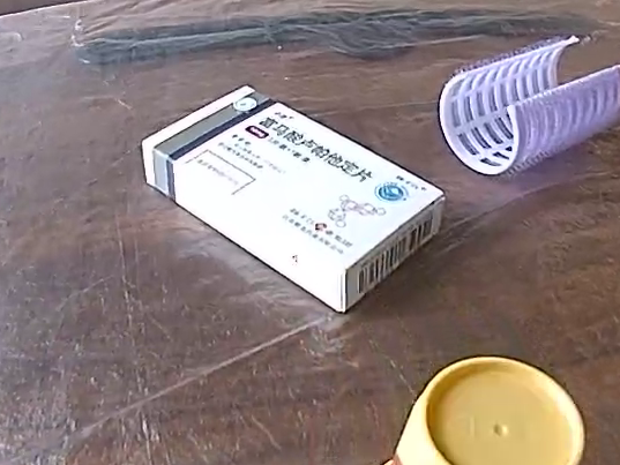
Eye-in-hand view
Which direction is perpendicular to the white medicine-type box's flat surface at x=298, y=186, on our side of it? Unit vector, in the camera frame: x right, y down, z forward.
[0.02, -0.74, -0.67]

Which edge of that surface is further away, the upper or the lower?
Upper

